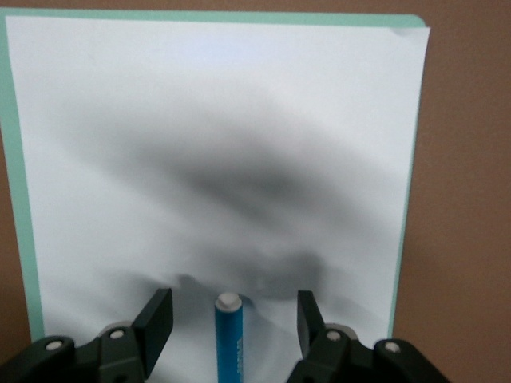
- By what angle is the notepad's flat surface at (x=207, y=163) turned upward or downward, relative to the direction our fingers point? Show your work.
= Normal (right, down, forward): (-0.02, 0.19, -0.98)
Fingers: (0.00, -0.11, 0.99)
Result: Down by 4 deg.
